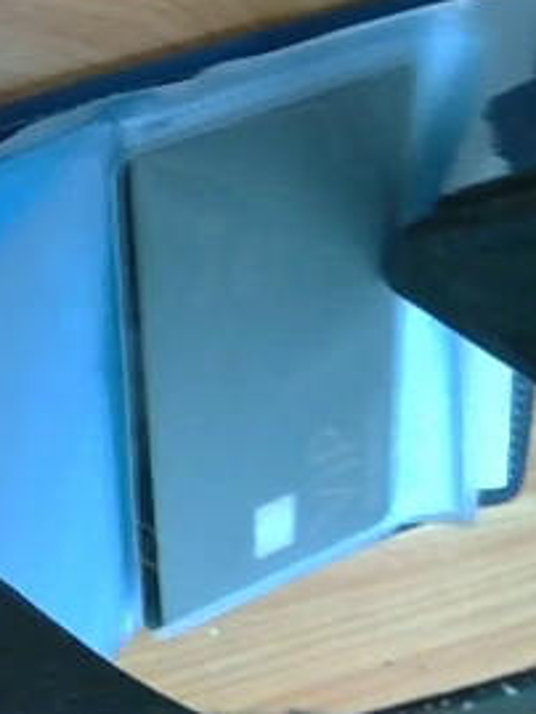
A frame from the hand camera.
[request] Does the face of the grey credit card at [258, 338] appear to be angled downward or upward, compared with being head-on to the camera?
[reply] down
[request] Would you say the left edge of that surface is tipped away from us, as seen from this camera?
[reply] no
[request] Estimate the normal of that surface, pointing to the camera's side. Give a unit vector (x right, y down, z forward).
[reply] [0.59, 0.42, -0.69]
